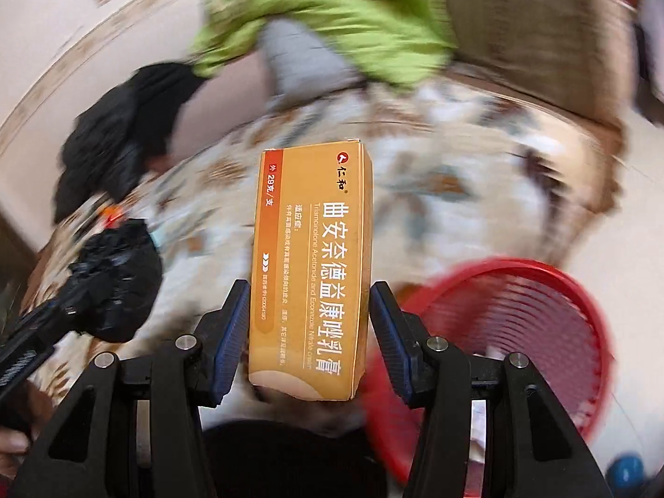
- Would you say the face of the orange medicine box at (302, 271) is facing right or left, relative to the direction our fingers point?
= left
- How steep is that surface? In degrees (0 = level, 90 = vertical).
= 36 degrees
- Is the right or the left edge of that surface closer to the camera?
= right
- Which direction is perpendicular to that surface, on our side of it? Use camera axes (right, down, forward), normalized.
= x=-0.26, y=-0.05, z=-0.96
